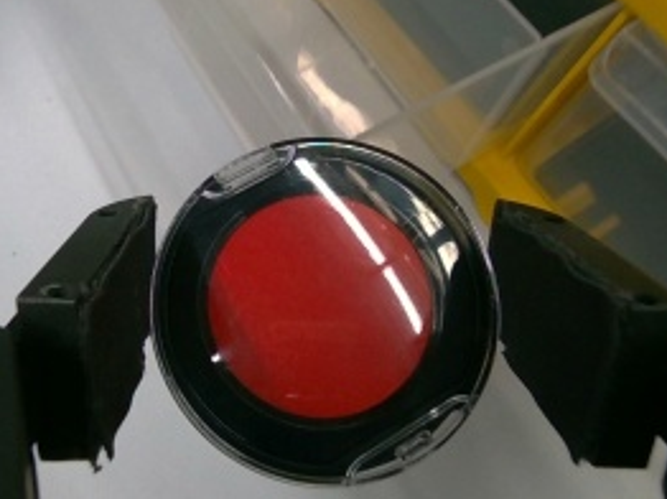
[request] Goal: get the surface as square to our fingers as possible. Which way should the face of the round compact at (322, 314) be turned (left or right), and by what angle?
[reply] turn it 2° right
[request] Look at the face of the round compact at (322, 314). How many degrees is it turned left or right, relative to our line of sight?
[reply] 4° right
